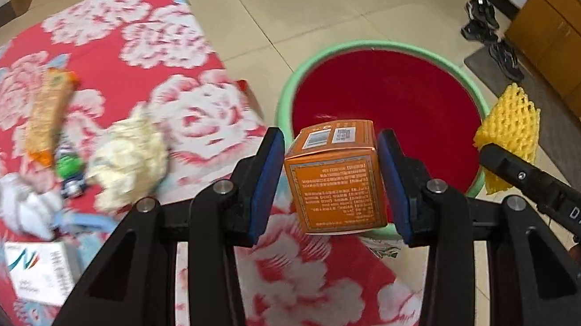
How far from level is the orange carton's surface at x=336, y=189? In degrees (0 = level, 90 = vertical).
42 degrees
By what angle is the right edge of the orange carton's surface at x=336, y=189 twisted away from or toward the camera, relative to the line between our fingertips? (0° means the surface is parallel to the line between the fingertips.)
Toward by 6 degrees
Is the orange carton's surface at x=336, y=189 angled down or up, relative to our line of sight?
Down
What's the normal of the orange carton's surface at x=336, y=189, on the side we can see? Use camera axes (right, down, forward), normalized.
x=-0.24, y=0.28, z=-0.93
